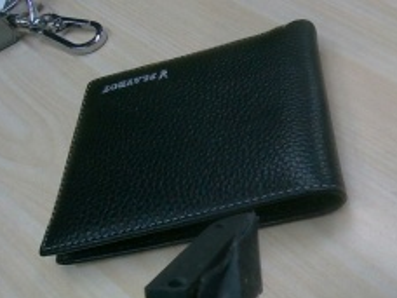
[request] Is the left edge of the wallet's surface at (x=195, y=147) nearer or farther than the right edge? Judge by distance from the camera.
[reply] Farther
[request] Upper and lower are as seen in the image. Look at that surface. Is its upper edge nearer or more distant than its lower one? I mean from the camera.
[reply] More distant
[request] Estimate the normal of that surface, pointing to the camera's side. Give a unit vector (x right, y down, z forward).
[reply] (-0.46, -0.57, -0.68)
